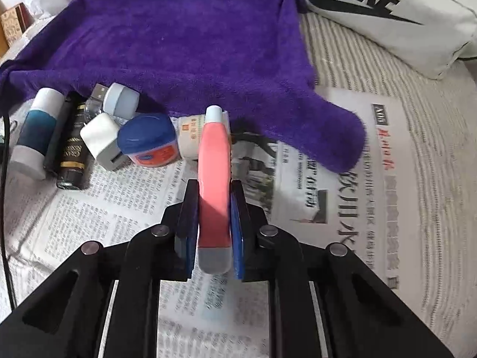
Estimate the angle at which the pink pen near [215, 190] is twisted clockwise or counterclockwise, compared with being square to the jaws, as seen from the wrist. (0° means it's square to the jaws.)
1° CCW

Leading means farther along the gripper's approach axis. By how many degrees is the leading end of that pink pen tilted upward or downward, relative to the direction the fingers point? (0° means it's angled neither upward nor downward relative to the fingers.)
52° up

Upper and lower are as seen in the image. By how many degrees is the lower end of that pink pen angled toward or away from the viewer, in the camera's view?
9° toward

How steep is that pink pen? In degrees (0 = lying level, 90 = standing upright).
11°

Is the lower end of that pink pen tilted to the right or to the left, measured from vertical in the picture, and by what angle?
1° right

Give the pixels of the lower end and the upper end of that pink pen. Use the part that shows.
[216, 274] and [214, 105]

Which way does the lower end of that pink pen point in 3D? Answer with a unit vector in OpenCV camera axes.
(0.04, 0.98, -0.18)

